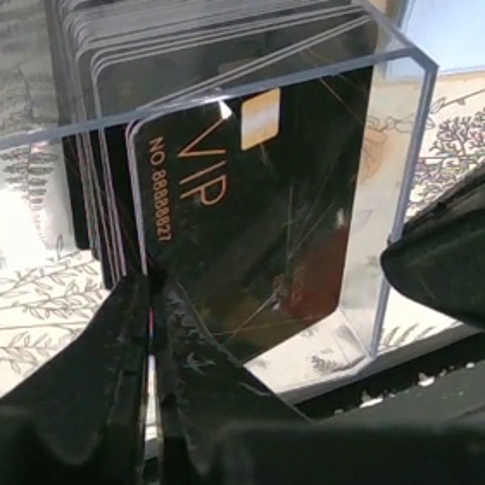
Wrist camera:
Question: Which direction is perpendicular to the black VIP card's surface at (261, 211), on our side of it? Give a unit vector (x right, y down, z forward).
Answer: x=0.45, y=0.63, z=-0.63

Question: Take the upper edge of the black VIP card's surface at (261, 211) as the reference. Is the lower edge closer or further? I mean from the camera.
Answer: Further

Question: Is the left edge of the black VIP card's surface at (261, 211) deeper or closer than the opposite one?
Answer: Closer

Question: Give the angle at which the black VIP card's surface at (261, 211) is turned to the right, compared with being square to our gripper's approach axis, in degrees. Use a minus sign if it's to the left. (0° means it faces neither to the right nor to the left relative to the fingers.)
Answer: 23

